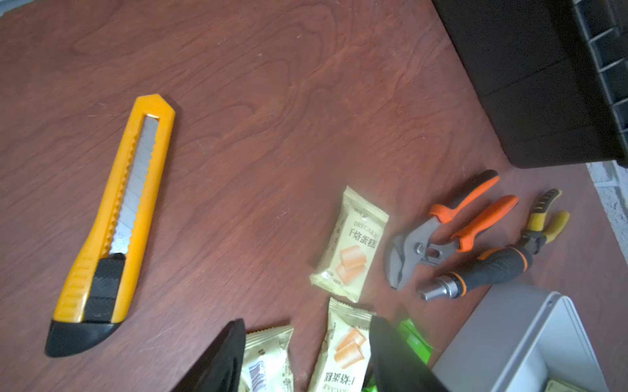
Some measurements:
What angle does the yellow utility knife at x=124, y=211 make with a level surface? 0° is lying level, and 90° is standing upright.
2°

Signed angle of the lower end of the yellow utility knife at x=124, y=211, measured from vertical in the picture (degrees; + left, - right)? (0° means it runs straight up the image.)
18

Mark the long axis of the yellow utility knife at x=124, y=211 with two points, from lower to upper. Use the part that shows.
x=78, y=355 and x=161, y=96

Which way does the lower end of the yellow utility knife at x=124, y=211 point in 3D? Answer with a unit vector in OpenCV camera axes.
x=-0.20, y=0.96, z=-0.18

